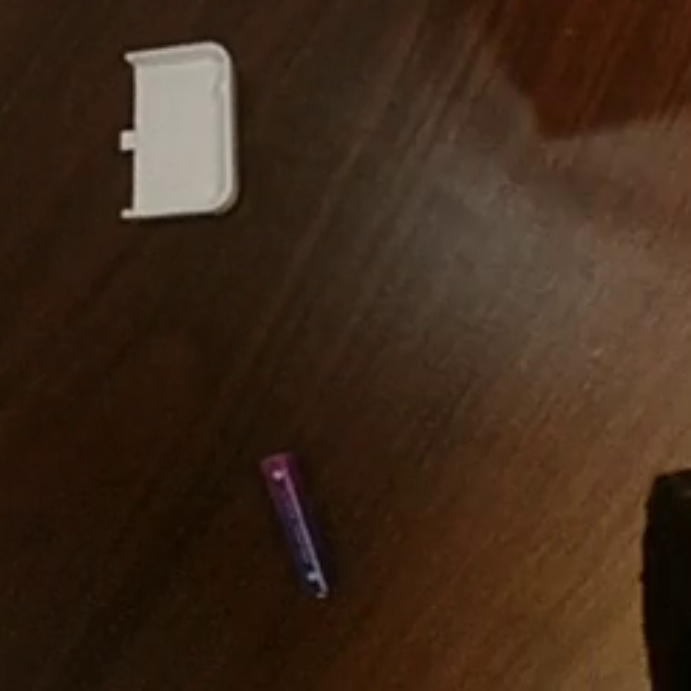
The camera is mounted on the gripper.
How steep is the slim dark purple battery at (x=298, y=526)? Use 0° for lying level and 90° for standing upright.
1°
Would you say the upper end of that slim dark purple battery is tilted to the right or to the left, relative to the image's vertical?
Left
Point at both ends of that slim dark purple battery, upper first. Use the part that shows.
(x=274, y=455) and (x=321, y=597)
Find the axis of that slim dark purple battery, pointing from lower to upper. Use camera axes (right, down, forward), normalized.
[-0.32, -0.93, 0.17]
